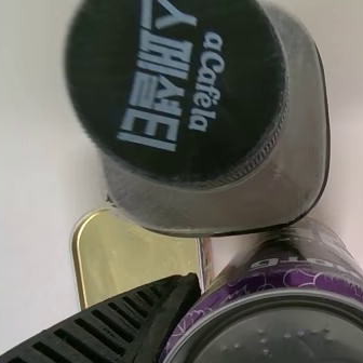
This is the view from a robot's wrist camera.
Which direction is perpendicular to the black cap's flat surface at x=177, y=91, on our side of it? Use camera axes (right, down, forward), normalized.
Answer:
(-0.22, 0.00, -0.97)
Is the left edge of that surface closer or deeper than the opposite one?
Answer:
Deeper.
